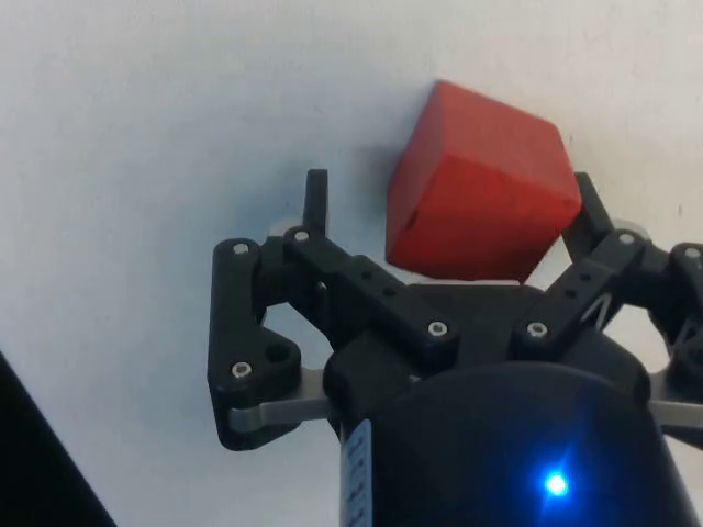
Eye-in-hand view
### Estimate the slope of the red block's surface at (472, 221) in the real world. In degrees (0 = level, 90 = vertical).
2°

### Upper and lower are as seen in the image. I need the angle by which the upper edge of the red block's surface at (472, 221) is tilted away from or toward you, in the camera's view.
37° toward me

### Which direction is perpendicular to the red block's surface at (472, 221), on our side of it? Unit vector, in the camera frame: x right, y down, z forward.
x=-0.10, y=0.66, z=-0.75

